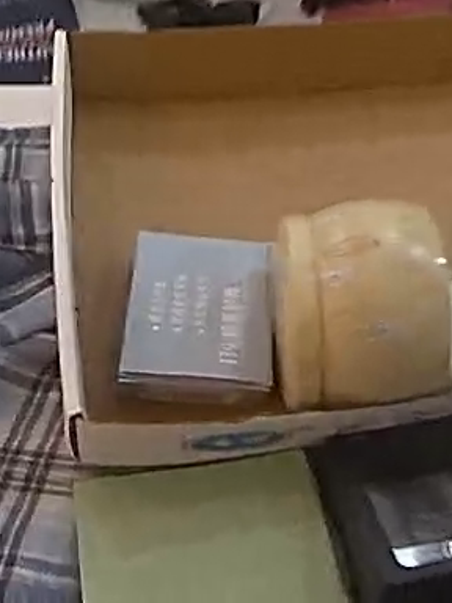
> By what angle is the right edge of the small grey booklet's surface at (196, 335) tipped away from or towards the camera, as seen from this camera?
3 deg away
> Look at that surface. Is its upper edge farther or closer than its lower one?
farther
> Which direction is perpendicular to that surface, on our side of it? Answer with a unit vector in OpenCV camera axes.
(0.07, -0.57, -0.82)
